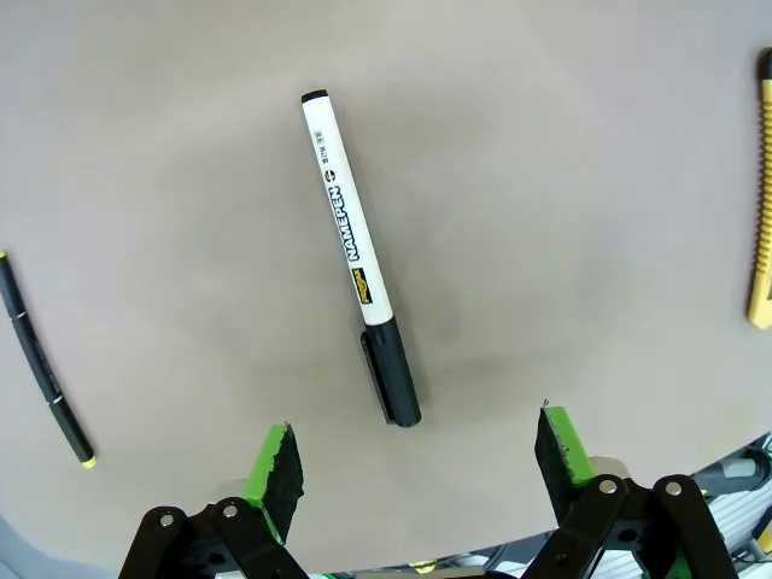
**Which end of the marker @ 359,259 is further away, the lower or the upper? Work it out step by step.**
Ends: upper 313,91; lower 407,426
Axis, lower to upper (right, down, forward): (-0.25, -0.93, -0.29)
Result: lower

